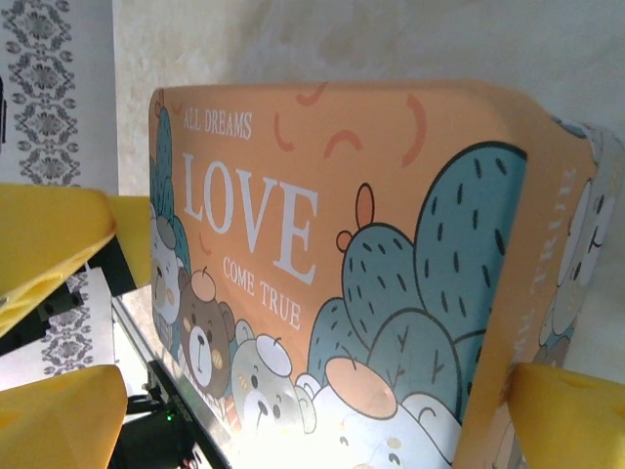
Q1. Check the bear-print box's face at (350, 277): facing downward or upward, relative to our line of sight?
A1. downward

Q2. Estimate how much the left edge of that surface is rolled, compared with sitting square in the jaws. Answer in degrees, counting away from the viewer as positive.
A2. 49

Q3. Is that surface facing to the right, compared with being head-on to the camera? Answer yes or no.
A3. no

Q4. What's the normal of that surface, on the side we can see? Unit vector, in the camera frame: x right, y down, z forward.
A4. x=-0.76, y=0.10, z=-0.64

